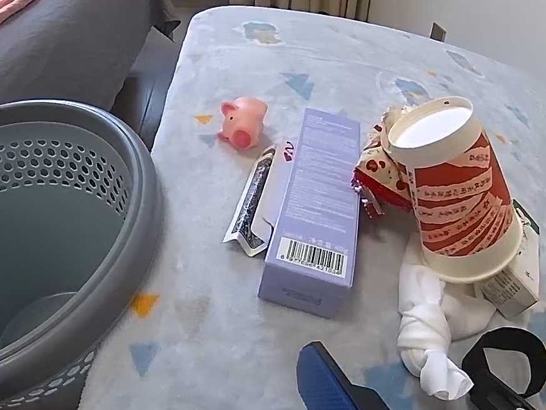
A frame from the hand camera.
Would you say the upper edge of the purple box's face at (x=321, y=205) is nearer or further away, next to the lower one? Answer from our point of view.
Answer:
Further away.
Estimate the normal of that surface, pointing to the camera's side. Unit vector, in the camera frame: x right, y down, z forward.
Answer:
[0.14, -0.70, -0.70]
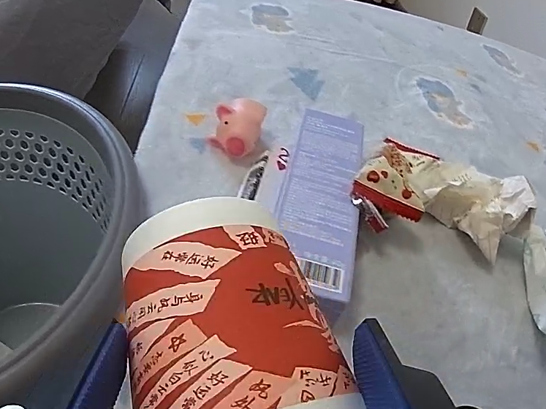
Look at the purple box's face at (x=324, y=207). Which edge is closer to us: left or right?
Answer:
Left.
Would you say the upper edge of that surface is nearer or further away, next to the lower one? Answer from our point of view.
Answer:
Further away.
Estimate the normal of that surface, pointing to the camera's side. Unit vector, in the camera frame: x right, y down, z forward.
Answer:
[0.18, -0.69, -0.70]
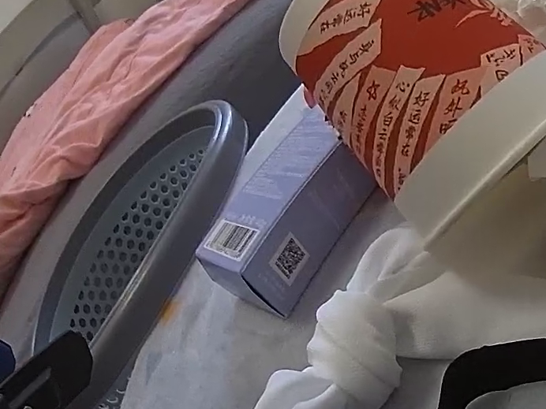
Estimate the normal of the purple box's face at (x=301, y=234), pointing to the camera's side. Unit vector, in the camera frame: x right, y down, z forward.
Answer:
[0.53, 0.11, -0.84]
